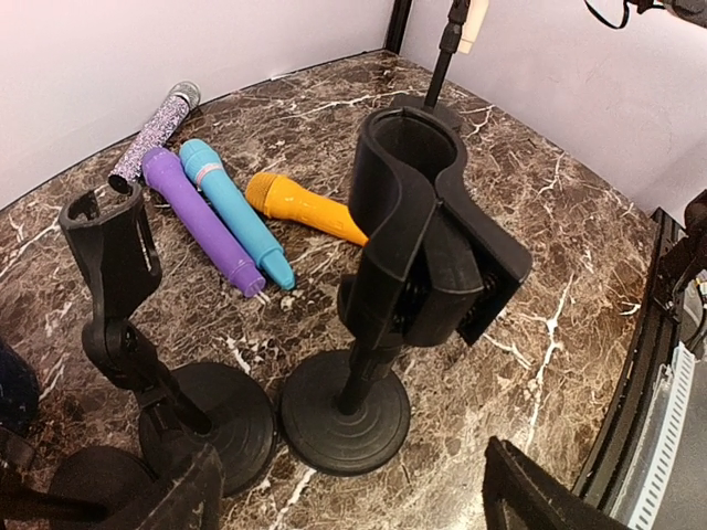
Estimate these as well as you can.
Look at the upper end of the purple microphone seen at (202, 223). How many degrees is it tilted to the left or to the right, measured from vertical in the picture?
36° to the left.
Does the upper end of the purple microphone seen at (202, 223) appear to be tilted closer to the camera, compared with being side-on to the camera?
No.
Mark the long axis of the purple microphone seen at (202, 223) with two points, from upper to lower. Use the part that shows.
(150, 150) and (256, 294)
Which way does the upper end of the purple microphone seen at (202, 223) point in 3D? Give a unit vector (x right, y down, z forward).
[-0.66, -0.69, 0.30]
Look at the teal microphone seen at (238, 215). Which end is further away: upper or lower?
The upper end.
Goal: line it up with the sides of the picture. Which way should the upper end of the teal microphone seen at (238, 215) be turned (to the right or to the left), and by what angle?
Turn it 36° to the right.
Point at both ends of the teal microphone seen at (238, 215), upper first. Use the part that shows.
(186, 142) and (293, 288)
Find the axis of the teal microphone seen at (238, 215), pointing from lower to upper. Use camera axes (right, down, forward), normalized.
[-0.62, -0.71, 0.32]
